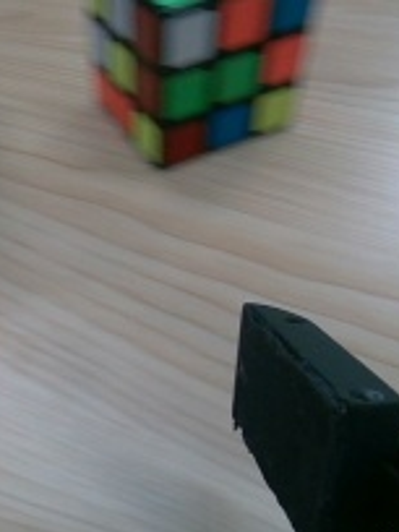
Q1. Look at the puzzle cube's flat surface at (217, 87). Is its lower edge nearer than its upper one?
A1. nope

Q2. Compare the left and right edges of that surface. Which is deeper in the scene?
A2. the right edge

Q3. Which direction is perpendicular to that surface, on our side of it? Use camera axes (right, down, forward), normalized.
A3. (0.50, 0.65, -0.58)

